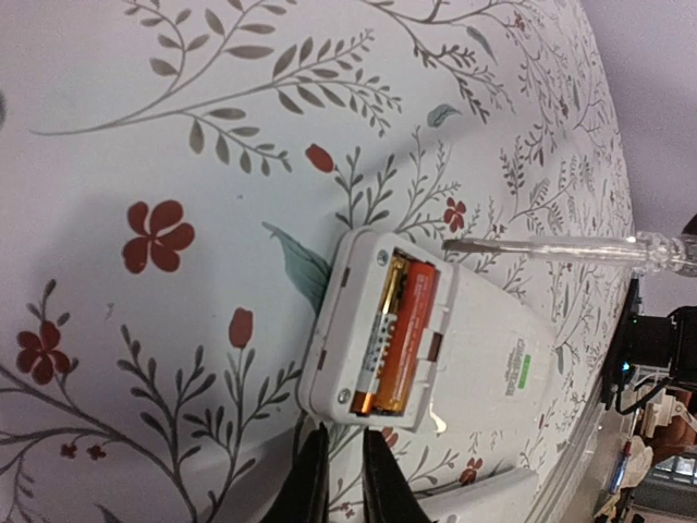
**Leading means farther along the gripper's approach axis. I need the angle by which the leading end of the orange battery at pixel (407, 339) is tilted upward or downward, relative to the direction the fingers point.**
up by 53 deg

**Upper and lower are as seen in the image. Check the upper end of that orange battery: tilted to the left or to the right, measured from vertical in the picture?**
right

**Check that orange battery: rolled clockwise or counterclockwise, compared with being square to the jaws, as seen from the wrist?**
CW

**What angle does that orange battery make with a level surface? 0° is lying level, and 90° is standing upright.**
0 deg

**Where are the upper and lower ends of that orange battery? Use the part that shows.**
(426, 263) and (387, 414)

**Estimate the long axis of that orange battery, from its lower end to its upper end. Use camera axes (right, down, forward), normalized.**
(0.26, -0.95, 0.18)

